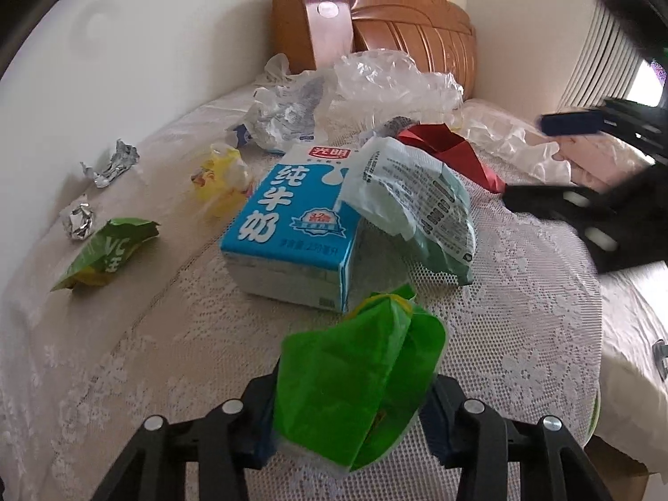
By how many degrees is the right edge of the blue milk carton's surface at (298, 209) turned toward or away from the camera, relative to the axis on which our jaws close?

away from the camera by 1°

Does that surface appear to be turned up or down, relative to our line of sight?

up

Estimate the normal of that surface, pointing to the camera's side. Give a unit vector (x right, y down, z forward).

x=-0.02, y=-0.65, z=-0.76

